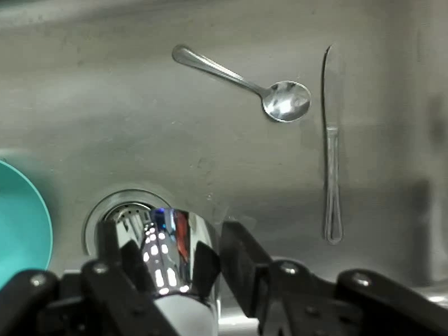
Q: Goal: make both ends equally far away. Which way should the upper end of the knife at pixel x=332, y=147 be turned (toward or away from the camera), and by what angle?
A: turn it away from the camera by 2°
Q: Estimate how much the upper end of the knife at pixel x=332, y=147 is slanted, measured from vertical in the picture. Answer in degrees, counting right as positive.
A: 0
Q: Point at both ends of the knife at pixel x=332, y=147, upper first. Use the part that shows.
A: x=332, y=44 and x=332, y=244
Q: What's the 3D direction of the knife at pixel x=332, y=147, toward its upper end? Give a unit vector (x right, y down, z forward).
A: (-0.04, -1.00, -0.07)
